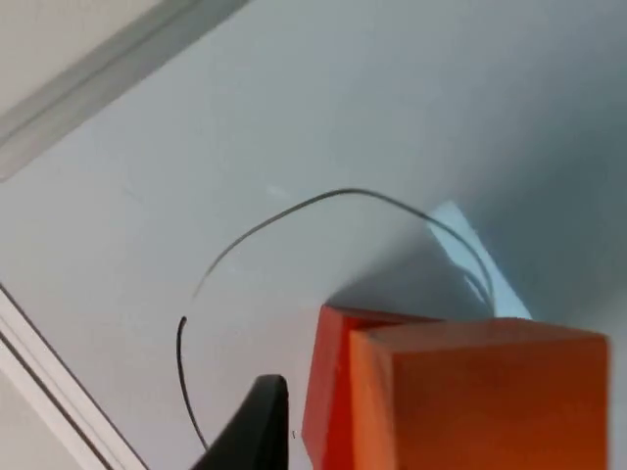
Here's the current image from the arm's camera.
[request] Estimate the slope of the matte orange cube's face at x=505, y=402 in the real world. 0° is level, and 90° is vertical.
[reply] 1°
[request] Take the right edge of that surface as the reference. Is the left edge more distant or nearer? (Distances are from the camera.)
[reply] nearer
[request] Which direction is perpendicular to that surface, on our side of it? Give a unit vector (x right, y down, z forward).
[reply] [0.14, -0.01, -0.99]
